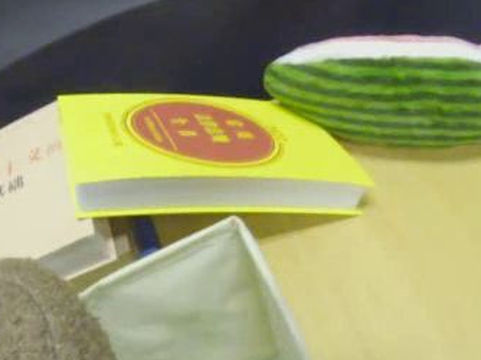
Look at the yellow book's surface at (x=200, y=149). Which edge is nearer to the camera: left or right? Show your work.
Normal (right, down, forward): [0.25, -0.81, -0.53]
Result: left

